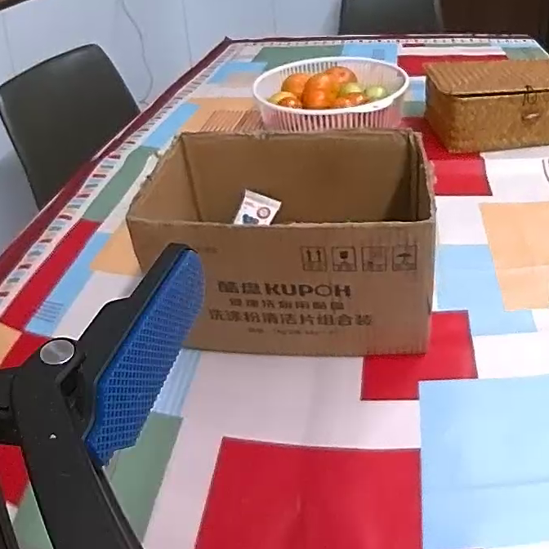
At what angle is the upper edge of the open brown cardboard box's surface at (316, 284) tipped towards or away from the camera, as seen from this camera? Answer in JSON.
{"direction": "towards", "degrees": 45}
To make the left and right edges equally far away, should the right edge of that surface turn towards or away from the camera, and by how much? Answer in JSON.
{"turn": "away", "degrees": 7}
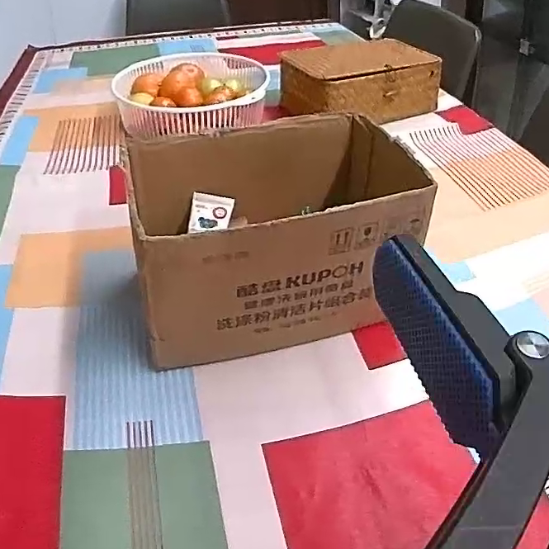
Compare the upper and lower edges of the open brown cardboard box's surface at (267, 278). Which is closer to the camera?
Upper
